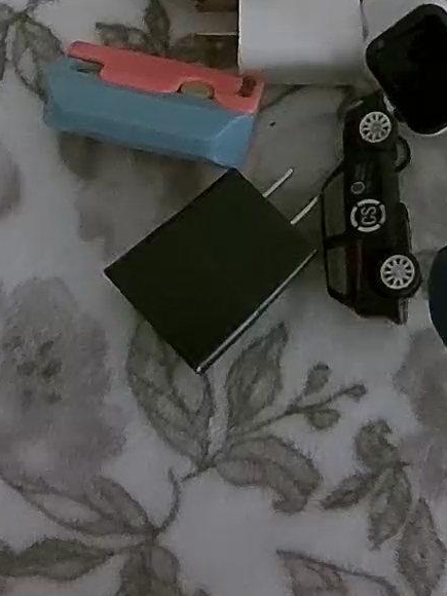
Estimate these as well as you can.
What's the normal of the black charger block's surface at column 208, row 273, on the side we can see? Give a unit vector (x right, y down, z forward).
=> x=0.04, y=-0.13, z=-0.99
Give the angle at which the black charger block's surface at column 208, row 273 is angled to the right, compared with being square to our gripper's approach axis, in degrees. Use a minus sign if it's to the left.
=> -6
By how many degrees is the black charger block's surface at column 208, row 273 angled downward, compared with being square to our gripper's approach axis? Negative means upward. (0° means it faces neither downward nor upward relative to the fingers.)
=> -44
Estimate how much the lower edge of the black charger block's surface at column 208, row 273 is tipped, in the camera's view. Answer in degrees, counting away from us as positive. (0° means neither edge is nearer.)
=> -10
